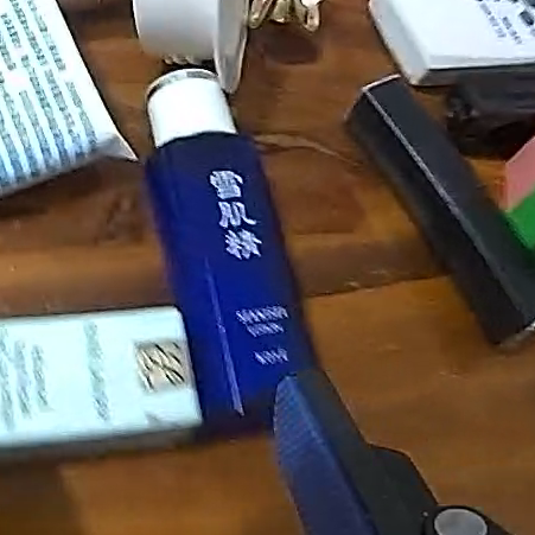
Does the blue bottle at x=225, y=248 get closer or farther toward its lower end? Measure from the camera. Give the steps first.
Ends: lower x=270, y=425; upper x=175, y=71
Axis, upper to lower (right, down, forward): [0.26, 0.91, -0.33]
Result: closer
